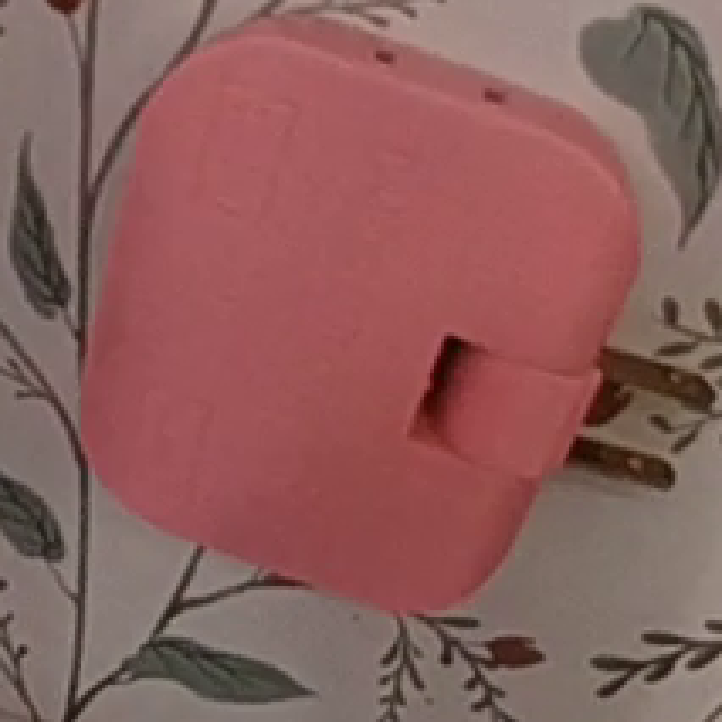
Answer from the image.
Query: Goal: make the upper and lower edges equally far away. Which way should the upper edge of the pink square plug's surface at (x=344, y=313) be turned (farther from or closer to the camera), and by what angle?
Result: turn it farther from the camera by 23°
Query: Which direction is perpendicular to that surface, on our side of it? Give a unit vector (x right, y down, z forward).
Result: [-0.17, 0.43, -0.89]
